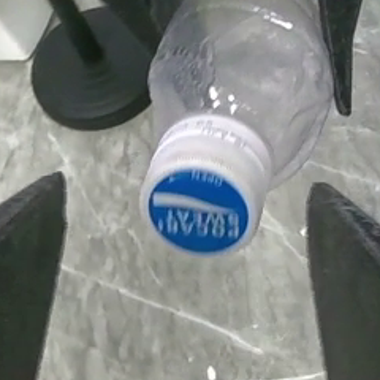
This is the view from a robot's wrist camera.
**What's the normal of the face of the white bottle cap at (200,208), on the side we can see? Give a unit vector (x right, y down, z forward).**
(-0.21, 0.52, -0.83)

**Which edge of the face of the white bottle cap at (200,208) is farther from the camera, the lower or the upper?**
the lower edge

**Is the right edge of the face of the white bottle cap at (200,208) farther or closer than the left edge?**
closer

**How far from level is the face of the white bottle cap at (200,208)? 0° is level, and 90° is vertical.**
54°

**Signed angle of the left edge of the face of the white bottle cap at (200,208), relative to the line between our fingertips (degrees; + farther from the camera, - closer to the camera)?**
9

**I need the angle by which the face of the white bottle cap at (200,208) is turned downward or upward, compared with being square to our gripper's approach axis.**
25° upward

